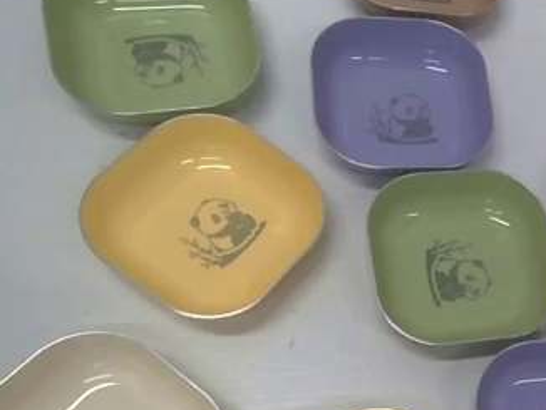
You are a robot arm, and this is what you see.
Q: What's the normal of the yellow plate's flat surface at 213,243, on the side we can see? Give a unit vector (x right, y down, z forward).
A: [-0.12, -0.48, -0.87]
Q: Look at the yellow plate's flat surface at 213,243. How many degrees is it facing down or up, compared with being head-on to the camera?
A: 26 degrees up
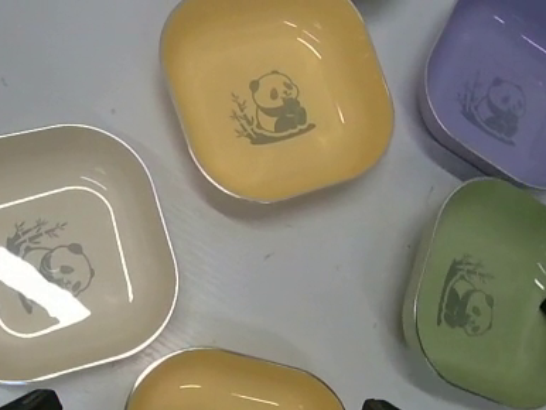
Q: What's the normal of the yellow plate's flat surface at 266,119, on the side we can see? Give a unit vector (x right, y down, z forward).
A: [0.26, -0.29, -0.92]
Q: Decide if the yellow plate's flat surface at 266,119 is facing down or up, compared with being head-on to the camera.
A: up
